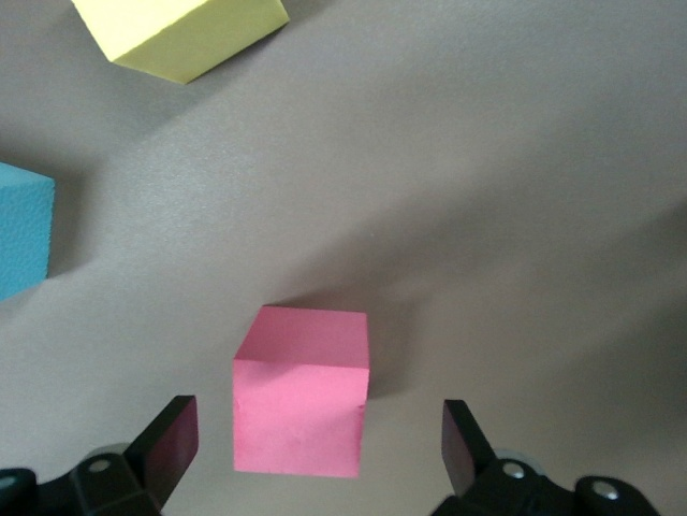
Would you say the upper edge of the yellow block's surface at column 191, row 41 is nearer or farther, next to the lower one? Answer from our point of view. Nearer.
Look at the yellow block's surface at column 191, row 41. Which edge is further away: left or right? The right edge.
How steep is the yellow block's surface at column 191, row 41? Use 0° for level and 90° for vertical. 89 degrees.
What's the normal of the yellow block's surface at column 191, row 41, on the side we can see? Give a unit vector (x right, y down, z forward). x=0.46, y=0.86, z=0.23
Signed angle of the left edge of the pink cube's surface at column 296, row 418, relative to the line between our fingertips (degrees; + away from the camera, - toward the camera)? 1
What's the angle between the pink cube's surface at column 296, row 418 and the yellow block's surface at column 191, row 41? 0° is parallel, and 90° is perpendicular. 89 degrees.
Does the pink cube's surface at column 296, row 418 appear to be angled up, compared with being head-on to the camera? No.
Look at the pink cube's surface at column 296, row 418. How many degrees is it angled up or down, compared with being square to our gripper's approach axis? 12 degrees down.
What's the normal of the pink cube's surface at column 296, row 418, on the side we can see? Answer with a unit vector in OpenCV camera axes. x=-0.02, y=0.28, z=-0.96
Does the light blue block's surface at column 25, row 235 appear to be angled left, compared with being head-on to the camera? No.
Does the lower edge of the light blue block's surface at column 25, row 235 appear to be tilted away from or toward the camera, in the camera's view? Away from the camera.
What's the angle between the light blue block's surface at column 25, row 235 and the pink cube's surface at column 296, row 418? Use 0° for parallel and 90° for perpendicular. 90 degrees.
